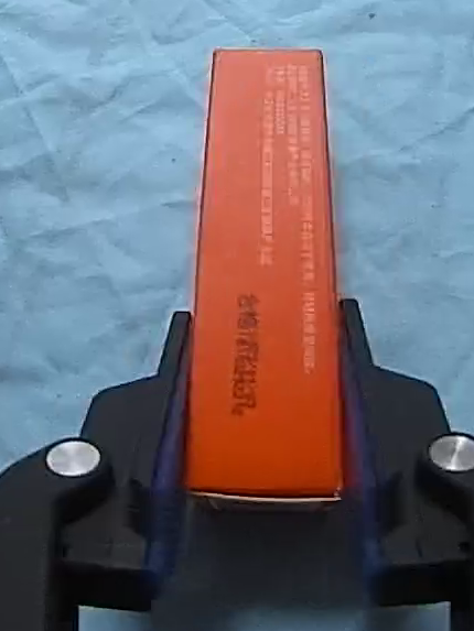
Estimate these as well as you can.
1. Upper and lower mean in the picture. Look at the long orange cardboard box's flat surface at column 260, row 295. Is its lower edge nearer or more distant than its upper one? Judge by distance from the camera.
nearer
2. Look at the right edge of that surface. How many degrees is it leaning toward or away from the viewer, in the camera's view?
4 degrees toward
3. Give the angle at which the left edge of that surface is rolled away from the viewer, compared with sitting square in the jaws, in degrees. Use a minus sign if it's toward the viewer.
3
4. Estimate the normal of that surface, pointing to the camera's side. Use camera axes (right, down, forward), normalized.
(-0.09, -0.40, -0.91)
